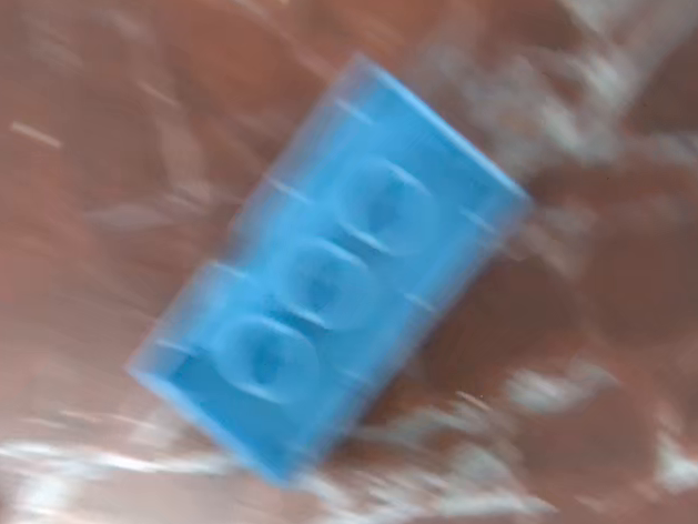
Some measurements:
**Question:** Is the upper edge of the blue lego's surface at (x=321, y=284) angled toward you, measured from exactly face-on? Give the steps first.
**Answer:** Normal (right, down, forward): x=-0.01, y=0.13, z=-0.99
Result: yep

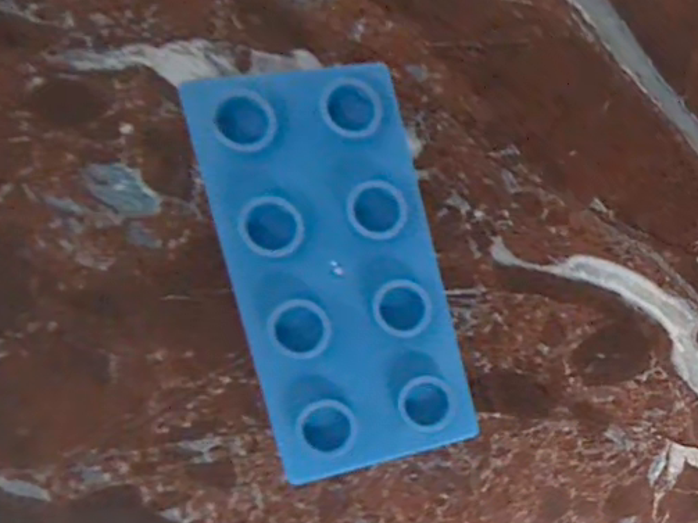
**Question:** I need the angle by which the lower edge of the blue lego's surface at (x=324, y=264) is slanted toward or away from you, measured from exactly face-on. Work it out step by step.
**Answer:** Normal (right, down, forward): x=0.02, y=-0.08, z=-1.00
Result: 5 deg toward

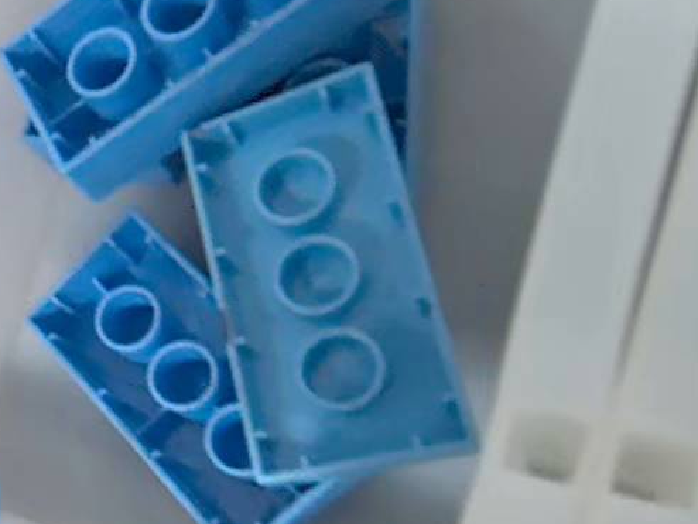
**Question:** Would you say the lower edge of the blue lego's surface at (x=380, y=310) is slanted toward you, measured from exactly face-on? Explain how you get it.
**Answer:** Normal (right, down, forward): x=-0.21, y=-0.27, z=-0.94
Result: yep

